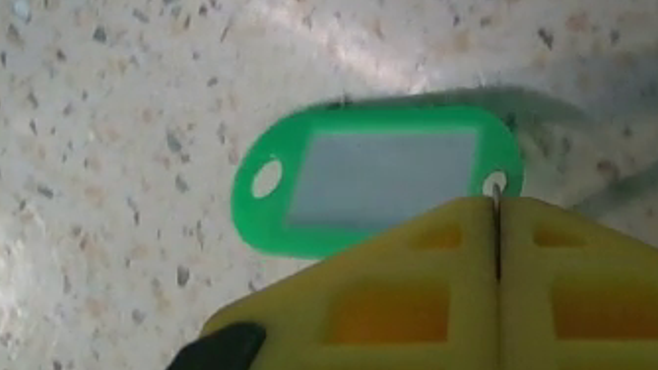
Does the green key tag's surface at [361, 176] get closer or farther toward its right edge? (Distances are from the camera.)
Closer
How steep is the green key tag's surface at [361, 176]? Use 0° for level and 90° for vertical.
31 degrees
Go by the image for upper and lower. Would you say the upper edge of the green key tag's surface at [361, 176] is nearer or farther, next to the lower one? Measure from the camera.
Farther
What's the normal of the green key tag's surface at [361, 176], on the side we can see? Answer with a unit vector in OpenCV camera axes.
(-0.60, -0.16, -0.79)
